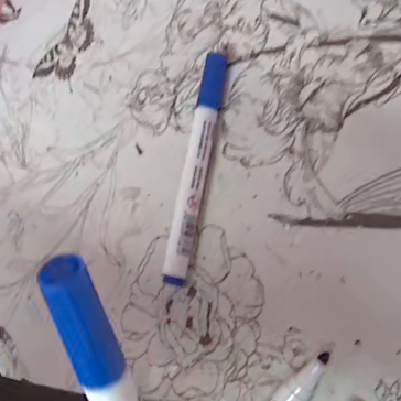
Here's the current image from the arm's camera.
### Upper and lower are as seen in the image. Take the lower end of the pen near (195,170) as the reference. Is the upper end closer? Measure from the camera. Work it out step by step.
Ends: upper (219,53); lower (172,286)
Axis, lower to upper (right, down, forward): x=0.21, y=-0.97, z=0.13
Result: no

